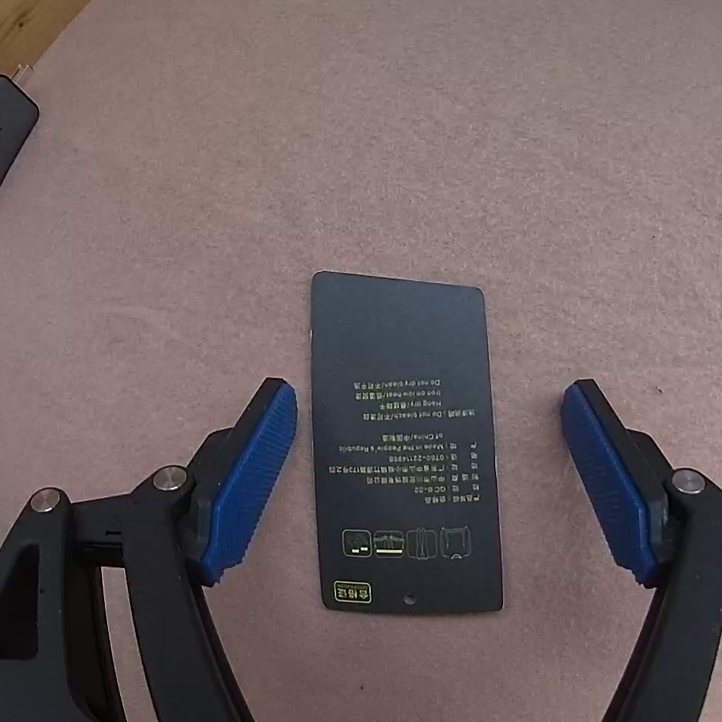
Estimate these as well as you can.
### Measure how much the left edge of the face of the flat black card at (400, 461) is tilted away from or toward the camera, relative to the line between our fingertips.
away by 4 degrees

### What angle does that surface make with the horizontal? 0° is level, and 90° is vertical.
1 degree

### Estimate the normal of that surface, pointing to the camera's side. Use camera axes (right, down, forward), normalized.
(-0.20, -0.15, -0.97)

